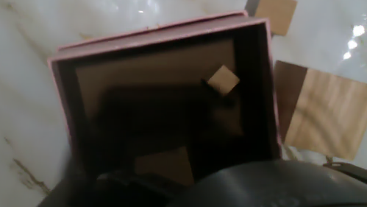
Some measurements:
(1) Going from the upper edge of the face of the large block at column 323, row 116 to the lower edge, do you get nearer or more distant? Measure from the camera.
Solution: more distant
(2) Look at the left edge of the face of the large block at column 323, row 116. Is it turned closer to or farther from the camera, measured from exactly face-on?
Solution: closer to the camera
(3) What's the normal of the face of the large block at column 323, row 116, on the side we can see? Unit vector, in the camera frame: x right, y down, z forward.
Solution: x=0.15, y=0.23, z=-0.96
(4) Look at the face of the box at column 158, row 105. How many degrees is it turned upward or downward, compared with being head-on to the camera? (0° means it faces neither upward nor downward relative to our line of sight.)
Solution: downward by 12 degrees
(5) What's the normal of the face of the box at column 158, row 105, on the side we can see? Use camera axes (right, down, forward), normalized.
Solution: x=0.14, y=0.20, z=-0.97
